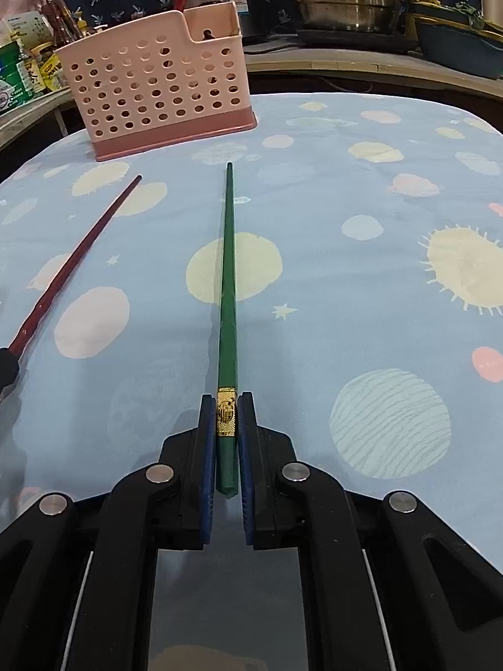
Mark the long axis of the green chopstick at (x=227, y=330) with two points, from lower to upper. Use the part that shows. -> (x=225, y=496) and (x=230, y=162)
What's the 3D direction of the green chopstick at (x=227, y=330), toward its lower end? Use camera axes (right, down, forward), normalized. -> [0.03, 0.77, -0.64]
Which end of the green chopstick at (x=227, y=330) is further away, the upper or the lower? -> Upper
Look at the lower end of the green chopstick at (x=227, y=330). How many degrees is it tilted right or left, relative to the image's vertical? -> Left by 1 degree
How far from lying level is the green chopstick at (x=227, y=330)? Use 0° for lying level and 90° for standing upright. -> 3 degrees
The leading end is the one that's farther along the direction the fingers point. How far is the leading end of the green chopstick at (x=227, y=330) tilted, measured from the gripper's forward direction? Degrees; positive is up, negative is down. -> 33
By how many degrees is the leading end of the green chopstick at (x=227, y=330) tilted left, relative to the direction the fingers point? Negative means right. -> -1
